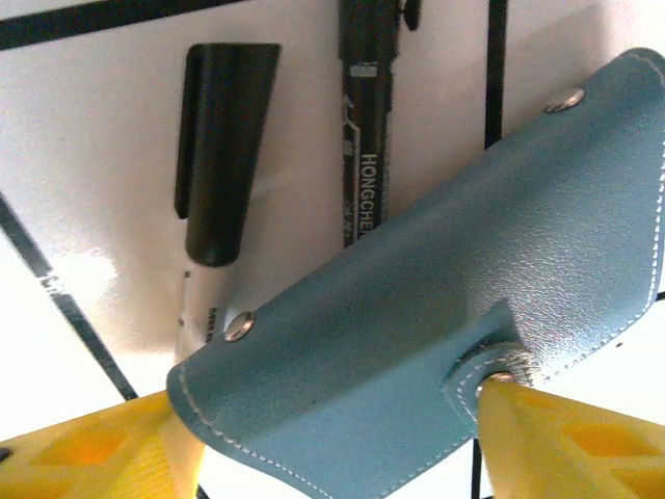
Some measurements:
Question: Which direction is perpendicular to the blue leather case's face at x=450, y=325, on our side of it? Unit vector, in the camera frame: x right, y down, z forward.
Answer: [0.30, 0.45, -0.84]

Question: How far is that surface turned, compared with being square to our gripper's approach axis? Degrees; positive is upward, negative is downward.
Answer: -3

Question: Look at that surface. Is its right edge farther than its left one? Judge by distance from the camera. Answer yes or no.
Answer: yes

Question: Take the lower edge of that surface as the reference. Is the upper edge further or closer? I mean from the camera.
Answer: closer

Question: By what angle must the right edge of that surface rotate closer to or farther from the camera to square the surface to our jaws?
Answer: turn it 17 degrees closer to the camera

